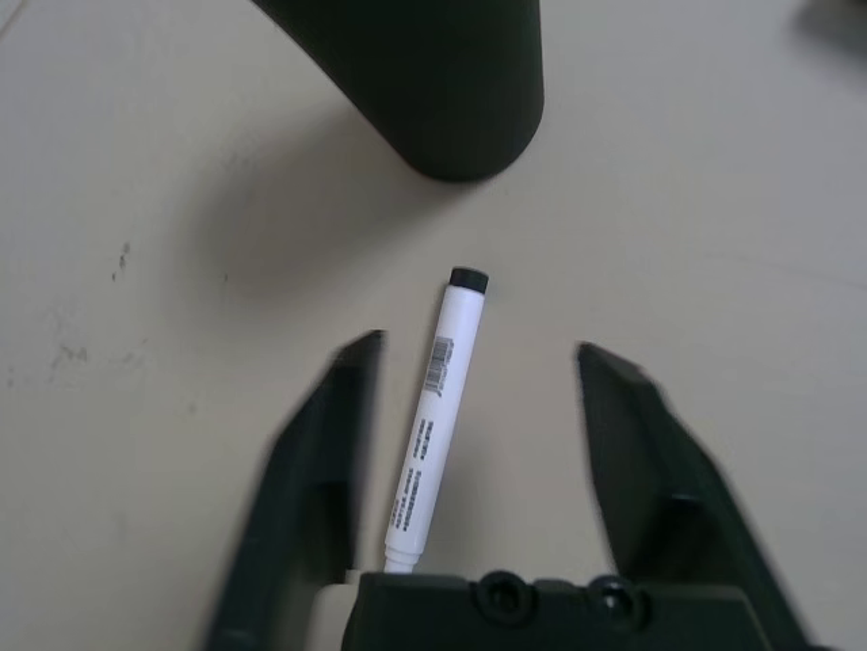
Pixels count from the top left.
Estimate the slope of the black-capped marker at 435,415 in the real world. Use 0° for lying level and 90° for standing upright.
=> 1°
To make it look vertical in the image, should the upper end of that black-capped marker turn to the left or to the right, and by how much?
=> turn it 14° to the left
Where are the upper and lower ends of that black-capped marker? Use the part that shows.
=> 472,269 and 396,573
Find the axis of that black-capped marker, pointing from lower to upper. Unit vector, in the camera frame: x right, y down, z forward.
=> (0.24, -0.97, 0.09)
